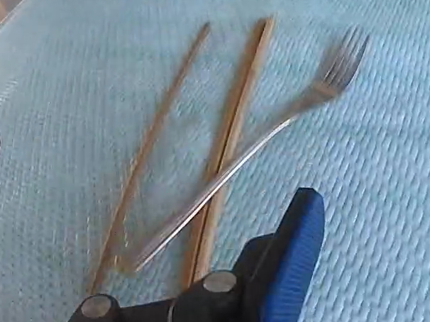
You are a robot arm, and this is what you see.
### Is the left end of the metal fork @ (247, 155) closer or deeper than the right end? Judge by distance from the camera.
closer

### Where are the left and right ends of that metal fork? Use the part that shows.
(129, 271) and (372, 41)

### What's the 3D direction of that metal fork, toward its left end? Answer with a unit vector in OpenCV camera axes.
[-0.73, 0.65, -0.21]

